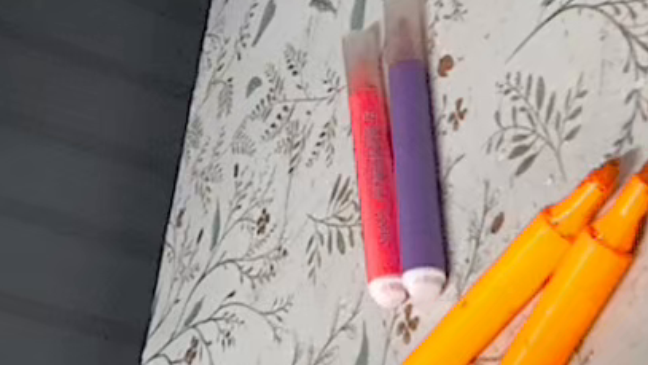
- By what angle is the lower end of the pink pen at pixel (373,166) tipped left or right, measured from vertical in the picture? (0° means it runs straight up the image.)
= 5° right
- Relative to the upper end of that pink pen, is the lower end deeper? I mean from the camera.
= No
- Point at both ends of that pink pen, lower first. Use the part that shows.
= (386,306) and (361,28)
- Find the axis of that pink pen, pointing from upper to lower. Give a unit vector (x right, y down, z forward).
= (0.04, 0.75, -0.66)
